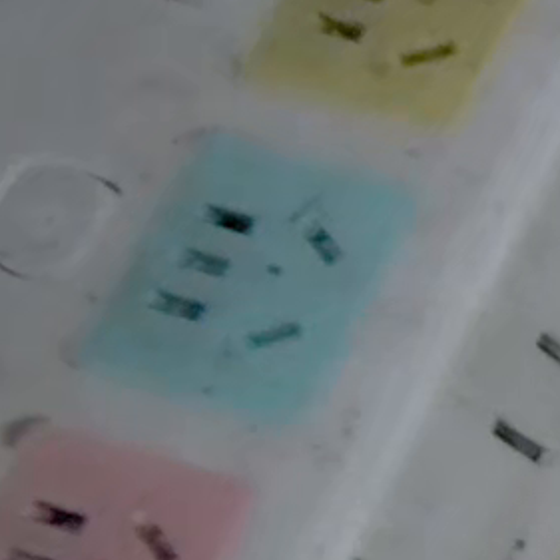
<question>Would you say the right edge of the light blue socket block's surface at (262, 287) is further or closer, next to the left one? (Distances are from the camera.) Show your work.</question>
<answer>Normal (right, down, forward): [-0.67, -0.50, -0.55]
Result: closer</answer>
